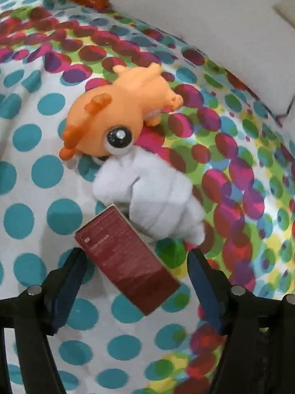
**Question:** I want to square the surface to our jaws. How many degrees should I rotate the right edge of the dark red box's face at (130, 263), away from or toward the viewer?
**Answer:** turn it 5° toward the viewer

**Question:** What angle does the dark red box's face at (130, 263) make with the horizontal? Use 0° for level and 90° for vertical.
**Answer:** 6°

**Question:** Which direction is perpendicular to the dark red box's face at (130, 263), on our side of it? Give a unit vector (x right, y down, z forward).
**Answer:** x=0.16, y=-0.17, z=-0.97

